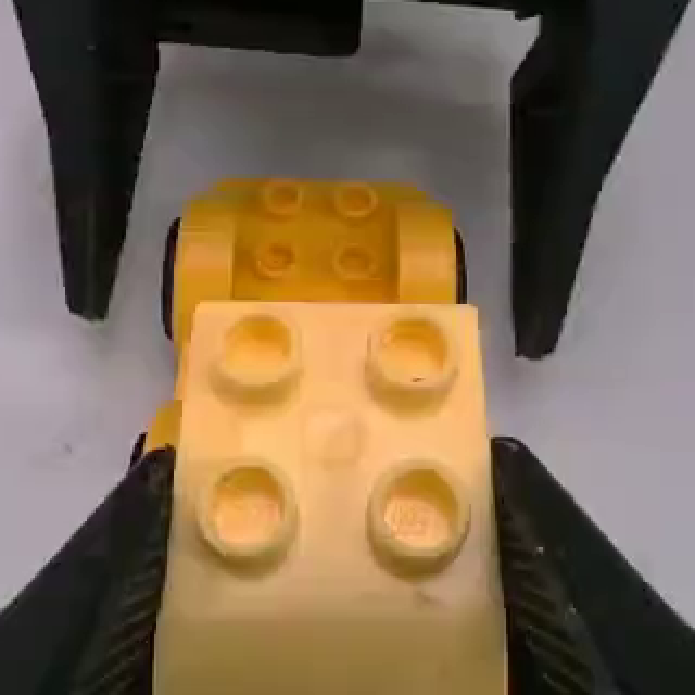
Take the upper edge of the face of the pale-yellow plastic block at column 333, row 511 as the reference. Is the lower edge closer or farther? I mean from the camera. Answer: closer
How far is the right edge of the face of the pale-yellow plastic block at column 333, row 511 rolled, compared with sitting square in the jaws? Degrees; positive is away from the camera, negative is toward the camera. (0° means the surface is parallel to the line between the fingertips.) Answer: 0
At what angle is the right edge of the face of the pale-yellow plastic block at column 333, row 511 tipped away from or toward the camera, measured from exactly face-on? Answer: 1 deg toward
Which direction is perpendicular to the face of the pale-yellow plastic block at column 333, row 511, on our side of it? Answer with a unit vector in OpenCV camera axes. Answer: (0.01, -0.35, -0.94)
